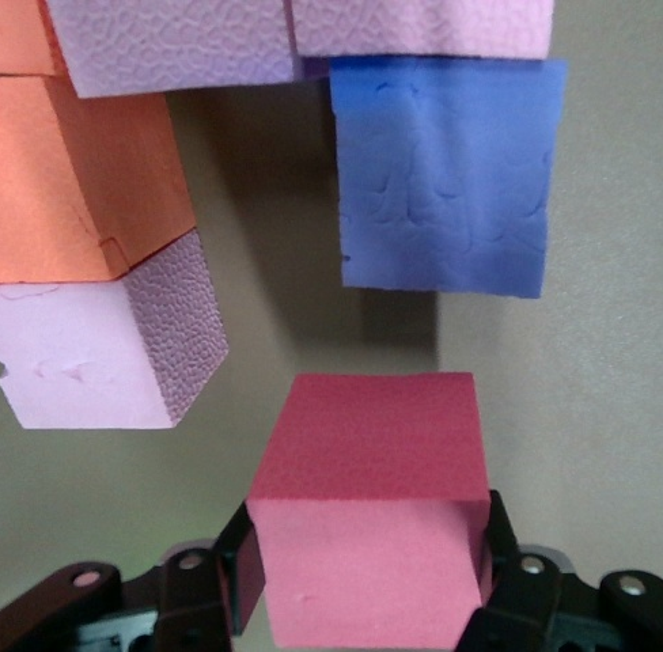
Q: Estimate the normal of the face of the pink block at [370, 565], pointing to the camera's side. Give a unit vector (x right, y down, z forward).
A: (-0.15, 0.43, -0.89)
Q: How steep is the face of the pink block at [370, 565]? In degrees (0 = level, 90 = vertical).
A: 6°
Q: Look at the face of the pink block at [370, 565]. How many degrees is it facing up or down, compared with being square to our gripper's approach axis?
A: Down by 21°
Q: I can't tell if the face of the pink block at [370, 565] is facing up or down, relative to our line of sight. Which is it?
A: Down
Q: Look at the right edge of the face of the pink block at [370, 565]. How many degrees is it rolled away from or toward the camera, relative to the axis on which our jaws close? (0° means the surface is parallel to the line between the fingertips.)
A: Toward the camera by 1°
